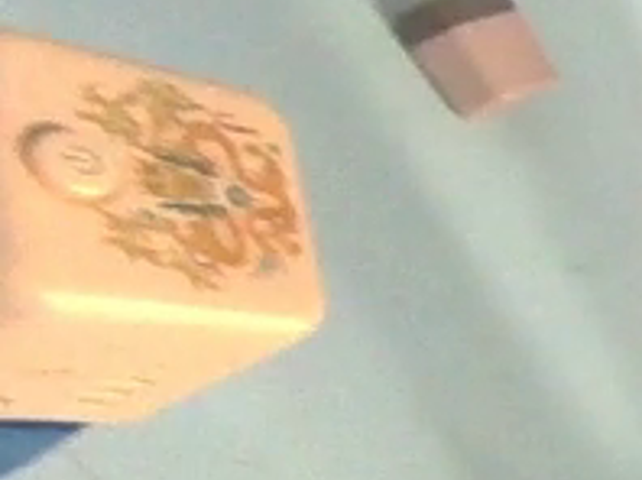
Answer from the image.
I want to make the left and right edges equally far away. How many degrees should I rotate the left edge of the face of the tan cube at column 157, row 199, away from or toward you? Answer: turn it 37° away from me
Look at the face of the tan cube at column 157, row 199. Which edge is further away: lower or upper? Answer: upper
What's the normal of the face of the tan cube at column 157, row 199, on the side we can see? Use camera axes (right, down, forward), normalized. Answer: (0.59, -0.39, -0.70)
